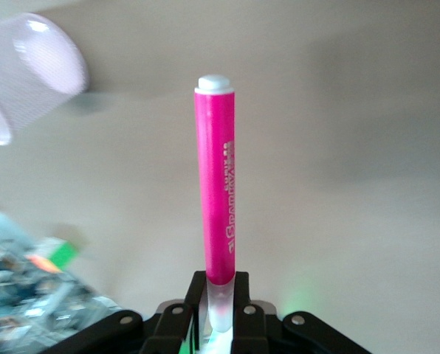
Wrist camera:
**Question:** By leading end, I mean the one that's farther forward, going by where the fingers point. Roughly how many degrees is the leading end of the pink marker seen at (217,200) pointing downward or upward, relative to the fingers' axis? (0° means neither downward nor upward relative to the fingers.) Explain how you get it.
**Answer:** Ends: lower (223,331); upper (211,75)
Axis, upper to lower (right, down, forward): (0.04, 0.89, 0.46)
Fingers: (0.07, -0.08, 0.99)
Result: 67° down

